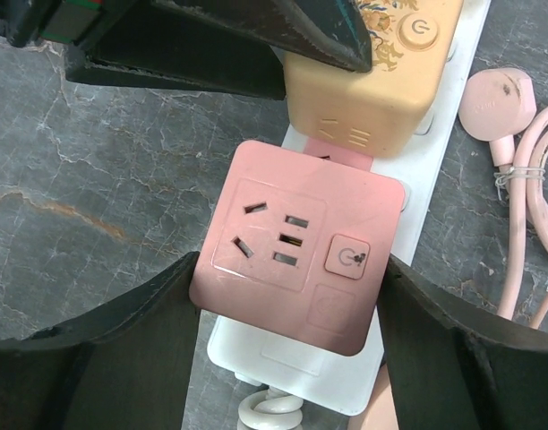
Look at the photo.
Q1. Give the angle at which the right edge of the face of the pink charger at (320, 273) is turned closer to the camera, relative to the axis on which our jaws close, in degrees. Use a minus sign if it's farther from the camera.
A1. 4

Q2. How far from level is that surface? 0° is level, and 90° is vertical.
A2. 3°.

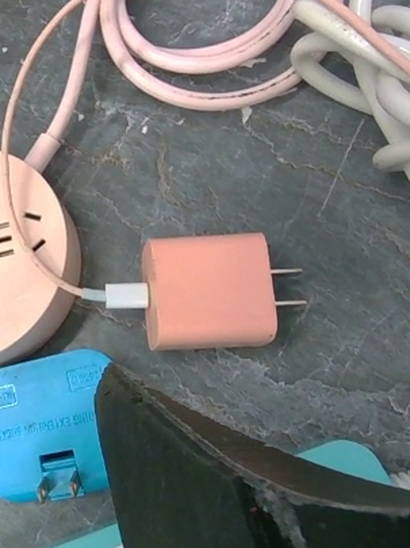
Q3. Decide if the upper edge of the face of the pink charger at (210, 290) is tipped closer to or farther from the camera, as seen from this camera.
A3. Farther.

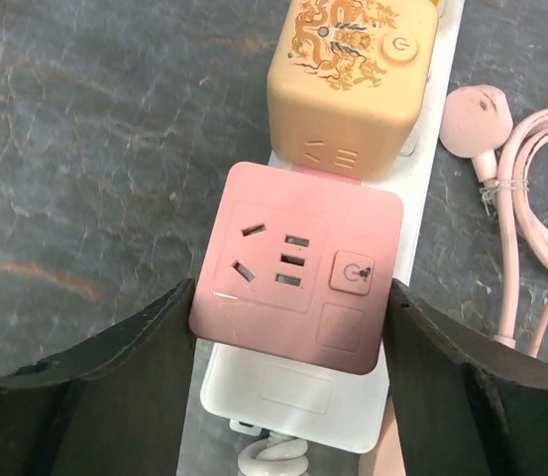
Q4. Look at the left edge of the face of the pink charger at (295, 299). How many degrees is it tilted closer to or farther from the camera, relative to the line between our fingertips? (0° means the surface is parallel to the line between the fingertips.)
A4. 0°.

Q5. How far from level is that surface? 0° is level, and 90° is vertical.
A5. 2°.

